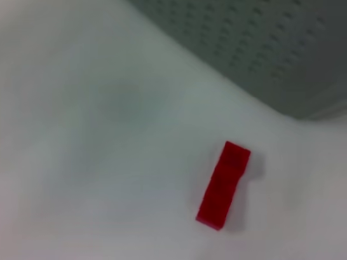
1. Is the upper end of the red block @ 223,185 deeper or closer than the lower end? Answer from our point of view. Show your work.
Ends: upper 240,146; lower 206,225
Axis, lower to upper (right, down, forward): [0.43, -0.87, 0.23]
Result: deeper
